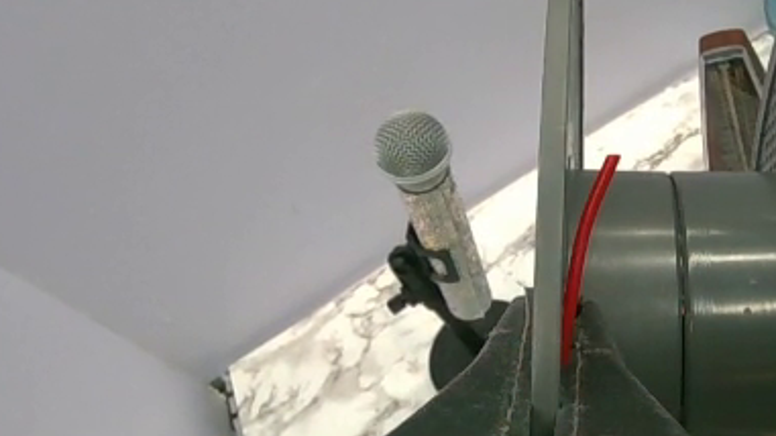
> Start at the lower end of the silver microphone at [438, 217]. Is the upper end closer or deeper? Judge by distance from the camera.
Closer
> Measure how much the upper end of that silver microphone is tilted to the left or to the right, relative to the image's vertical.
21 deg left
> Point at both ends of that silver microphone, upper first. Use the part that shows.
[399, 113] and [477, 320]
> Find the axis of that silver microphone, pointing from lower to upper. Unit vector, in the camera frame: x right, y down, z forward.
[-0.27, -0.59, -0.76]
